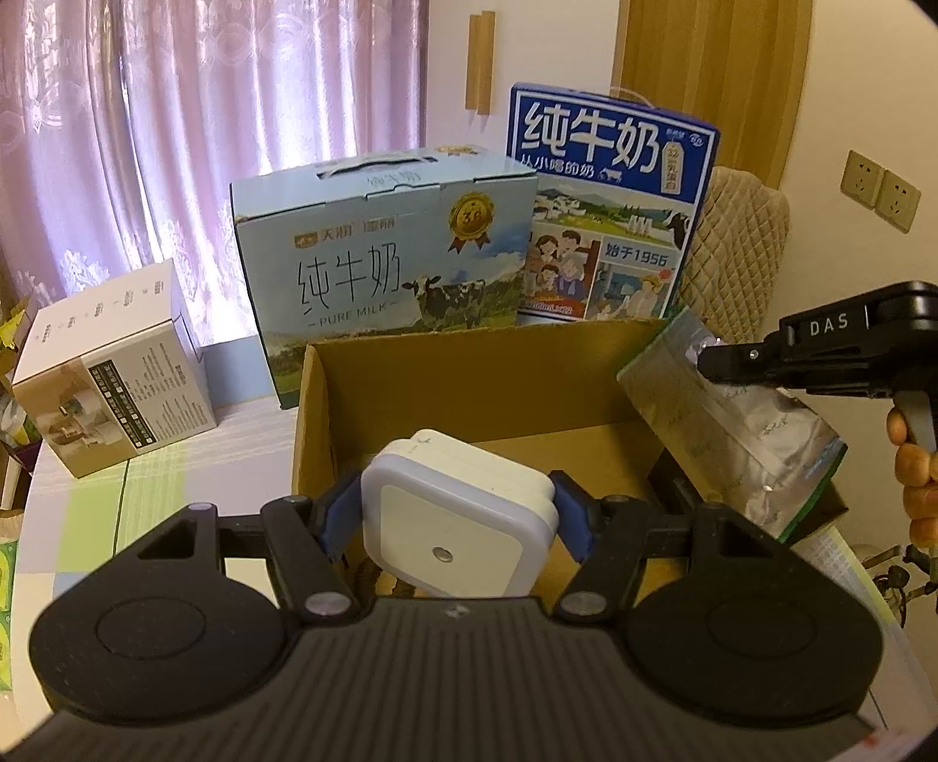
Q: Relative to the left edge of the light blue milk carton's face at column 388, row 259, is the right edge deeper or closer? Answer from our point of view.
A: Deeper.
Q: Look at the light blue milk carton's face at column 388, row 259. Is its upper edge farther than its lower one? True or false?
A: False.
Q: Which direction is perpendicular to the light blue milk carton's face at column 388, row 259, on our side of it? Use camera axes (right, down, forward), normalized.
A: x=0.49, y=0.62, z=-0.61
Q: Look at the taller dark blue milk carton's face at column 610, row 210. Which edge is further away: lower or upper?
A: The lower edge.
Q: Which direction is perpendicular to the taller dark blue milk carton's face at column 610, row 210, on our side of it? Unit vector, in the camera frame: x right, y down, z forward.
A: x=-0.18, y=0.66, z=-0.73
